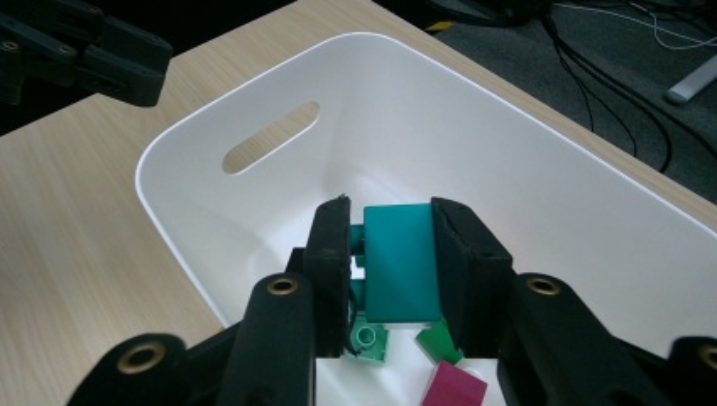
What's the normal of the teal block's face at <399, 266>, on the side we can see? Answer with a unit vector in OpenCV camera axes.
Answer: [-0.01, -0.34, -0.94]
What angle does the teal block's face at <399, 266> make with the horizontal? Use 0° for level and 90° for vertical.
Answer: 13°
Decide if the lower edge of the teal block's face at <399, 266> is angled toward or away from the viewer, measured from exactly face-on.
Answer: Toward
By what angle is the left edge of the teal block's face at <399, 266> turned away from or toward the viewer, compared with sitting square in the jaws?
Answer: Away by 1°
